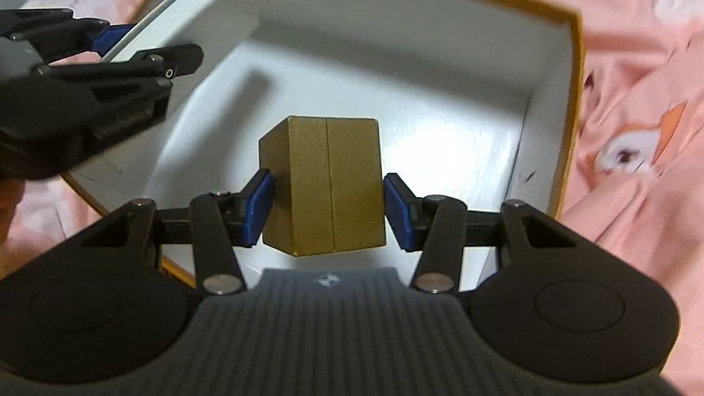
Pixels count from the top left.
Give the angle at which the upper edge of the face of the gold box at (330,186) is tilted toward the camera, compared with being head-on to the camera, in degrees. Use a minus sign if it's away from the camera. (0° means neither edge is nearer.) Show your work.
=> Normal (right, down, forward): x=0.35, y=-0.05, z=-0.93
Result: -5
